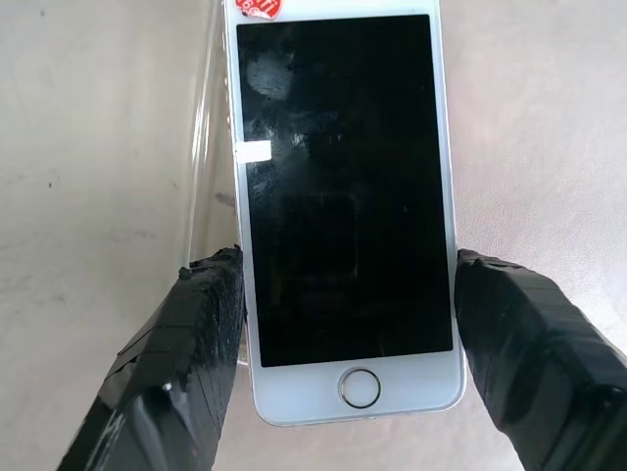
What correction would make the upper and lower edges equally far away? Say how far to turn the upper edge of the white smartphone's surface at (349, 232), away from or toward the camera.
0 deg.
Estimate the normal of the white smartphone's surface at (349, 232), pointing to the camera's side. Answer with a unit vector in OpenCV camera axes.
x=0.03, y=0.00, z=-1.00
